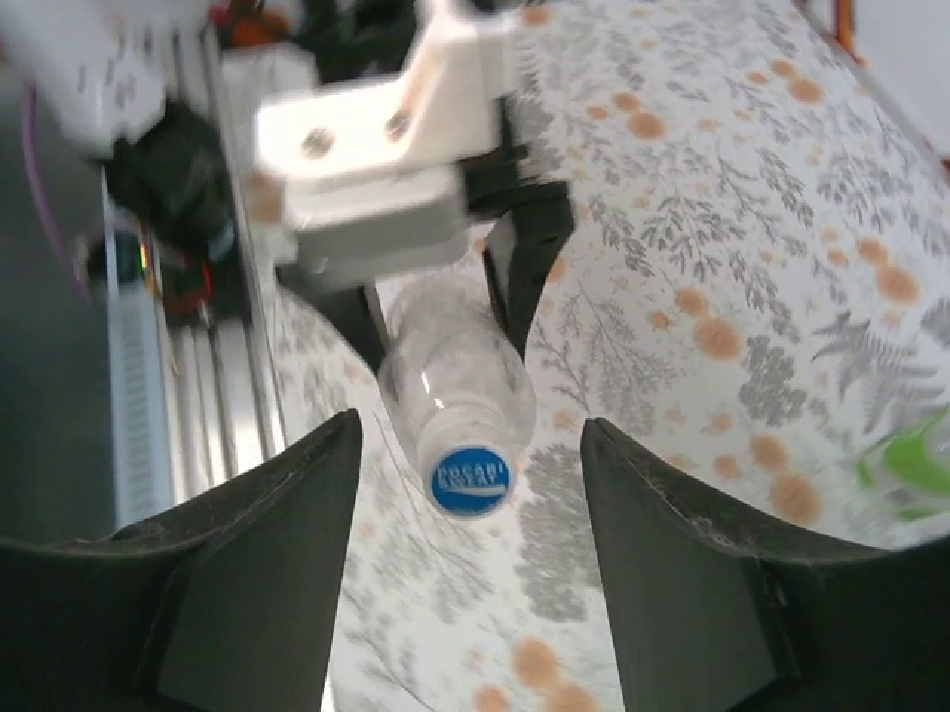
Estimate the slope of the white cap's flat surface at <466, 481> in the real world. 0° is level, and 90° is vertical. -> 40°
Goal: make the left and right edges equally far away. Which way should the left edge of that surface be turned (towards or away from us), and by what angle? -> turn it 5° away from us
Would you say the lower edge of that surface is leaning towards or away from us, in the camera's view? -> away
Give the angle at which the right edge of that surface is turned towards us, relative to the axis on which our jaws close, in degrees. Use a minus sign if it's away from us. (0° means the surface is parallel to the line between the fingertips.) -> -6
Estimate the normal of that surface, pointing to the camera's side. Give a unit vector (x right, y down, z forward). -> [0.09, 0.25, -0.97]
